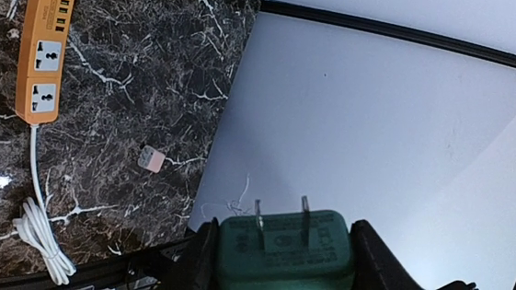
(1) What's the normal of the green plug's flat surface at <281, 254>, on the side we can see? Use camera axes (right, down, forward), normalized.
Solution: [-0.13, -0.56, -0.82]
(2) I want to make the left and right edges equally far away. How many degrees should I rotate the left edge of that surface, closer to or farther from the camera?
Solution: turn it closer to the camera by 4 deg
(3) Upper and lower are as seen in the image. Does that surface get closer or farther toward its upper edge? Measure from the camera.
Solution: farther
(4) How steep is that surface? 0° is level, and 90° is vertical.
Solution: 88 deg
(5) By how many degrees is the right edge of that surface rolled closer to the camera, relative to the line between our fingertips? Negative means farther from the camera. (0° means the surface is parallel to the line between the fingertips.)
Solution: 3
